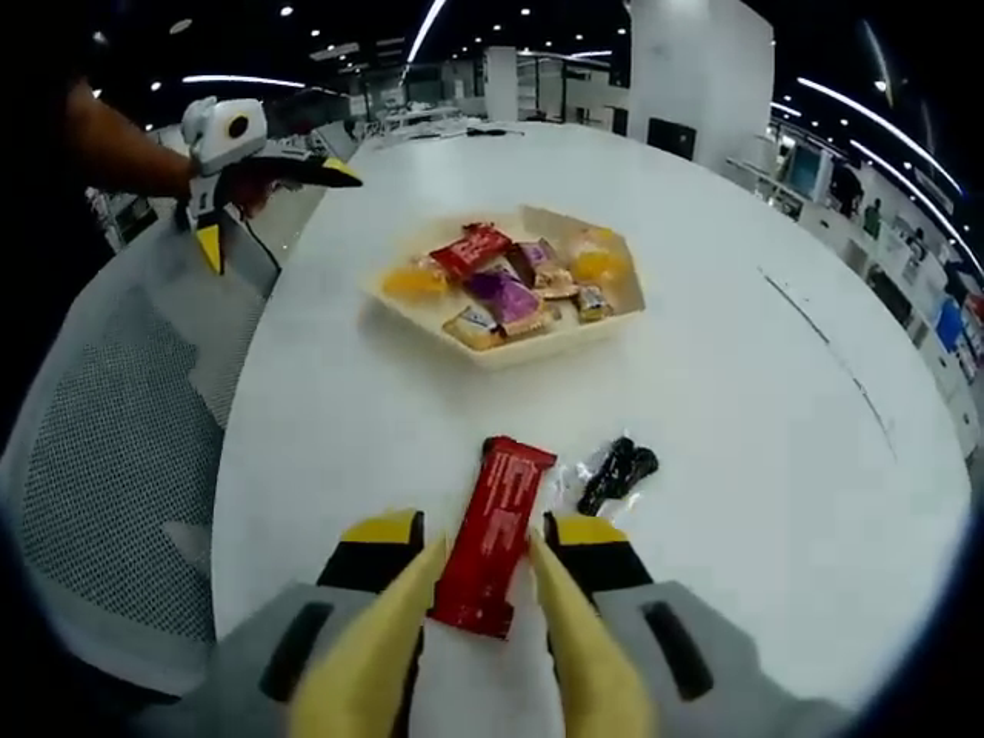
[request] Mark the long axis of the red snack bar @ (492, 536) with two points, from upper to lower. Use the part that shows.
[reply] (520, 441) and (462, 629)
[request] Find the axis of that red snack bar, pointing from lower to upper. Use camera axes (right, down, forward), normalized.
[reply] (0.27, -0.79, 0.55)
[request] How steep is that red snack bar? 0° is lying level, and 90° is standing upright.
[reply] 5 degrees.
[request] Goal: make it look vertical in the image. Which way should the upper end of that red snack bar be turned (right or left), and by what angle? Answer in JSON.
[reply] {"turn": "left", "degrees": 17}
